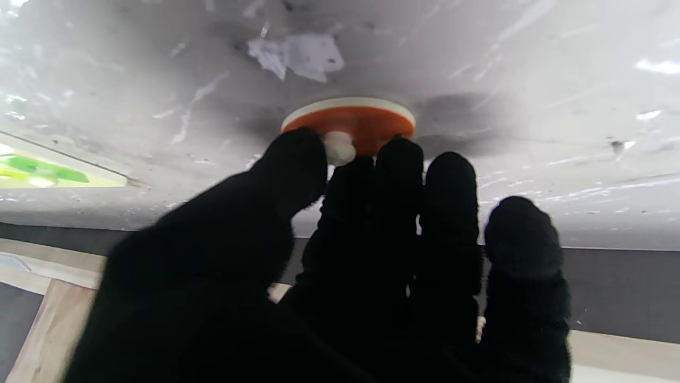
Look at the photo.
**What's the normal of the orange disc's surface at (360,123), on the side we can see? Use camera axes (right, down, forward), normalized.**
(-0.06, 0.94, -0.33)

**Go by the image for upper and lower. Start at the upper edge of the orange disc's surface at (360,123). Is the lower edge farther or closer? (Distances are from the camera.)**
Farther.

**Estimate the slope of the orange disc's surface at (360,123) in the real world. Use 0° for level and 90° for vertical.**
3 degrees.

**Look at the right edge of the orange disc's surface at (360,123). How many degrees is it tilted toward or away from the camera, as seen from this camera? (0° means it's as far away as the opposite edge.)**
4 degrees toward.

